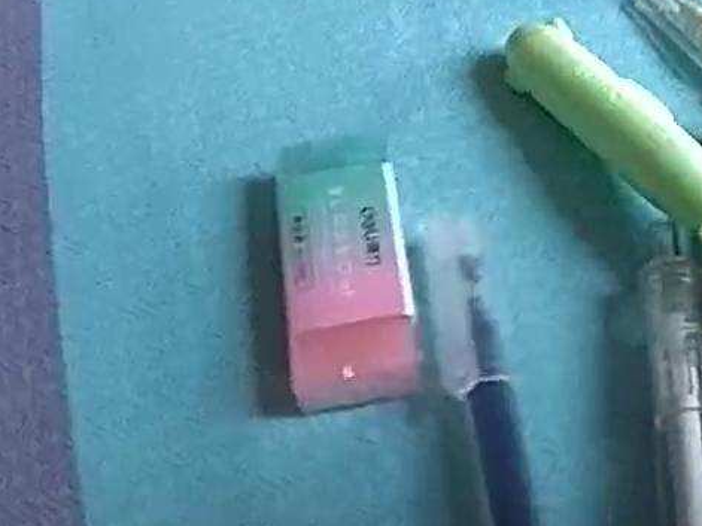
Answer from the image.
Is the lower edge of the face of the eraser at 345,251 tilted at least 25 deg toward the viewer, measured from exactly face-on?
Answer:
yep
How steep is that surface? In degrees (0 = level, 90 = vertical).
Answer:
3 deg
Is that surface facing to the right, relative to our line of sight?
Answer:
nope
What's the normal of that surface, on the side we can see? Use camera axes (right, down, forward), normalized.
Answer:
[-0.17, -0.58, -0.80]
